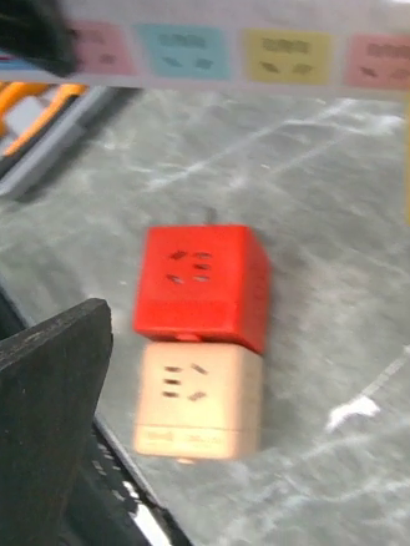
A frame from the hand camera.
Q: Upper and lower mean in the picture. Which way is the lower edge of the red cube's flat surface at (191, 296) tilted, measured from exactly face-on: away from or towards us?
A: towards us
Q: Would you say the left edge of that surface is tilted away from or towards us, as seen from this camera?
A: away from us
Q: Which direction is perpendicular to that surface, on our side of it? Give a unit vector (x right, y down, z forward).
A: [-0.32, -0.31, -0.89]
